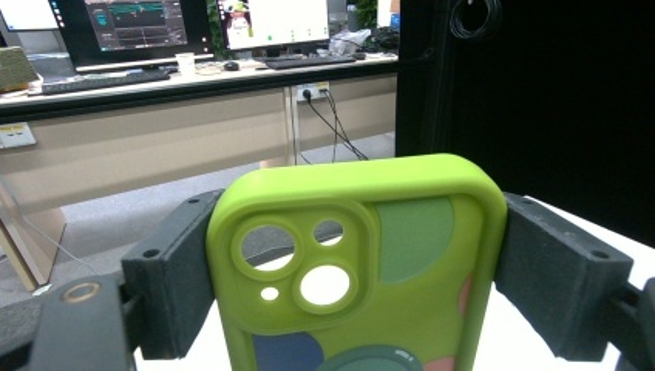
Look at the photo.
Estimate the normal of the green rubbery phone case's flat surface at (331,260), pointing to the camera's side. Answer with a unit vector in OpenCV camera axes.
[0.11, 0.31, -0.94]
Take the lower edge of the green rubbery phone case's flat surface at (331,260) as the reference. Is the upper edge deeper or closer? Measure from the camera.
Closer.
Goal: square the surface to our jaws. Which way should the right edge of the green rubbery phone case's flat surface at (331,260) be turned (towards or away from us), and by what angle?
Turn it 6 deg towards us.
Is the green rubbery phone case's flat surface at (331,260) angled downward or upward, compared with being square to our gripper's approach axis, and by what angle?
1 deg down.
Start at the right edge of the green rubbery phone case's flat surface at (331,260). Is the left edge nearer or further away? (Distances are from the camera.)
Nearer.
